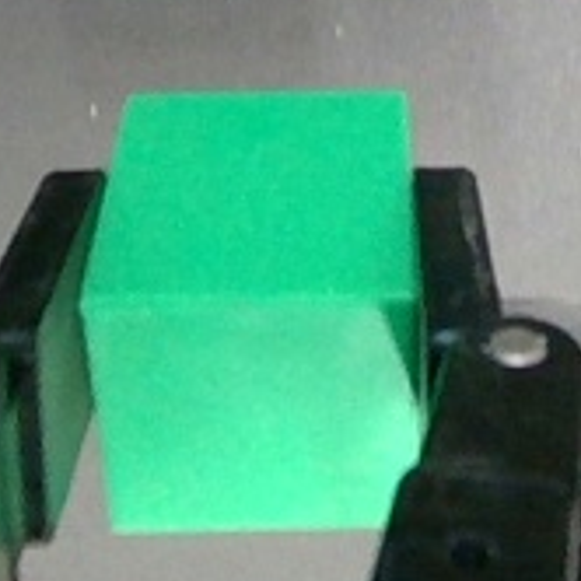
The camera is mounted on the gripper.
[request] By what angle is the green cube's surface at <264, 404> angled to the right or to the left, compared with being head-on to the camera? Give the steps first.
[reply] Normal (right, down, forward): [-0.05, 0.68, -0.73]
Result: 5 degrees to the left
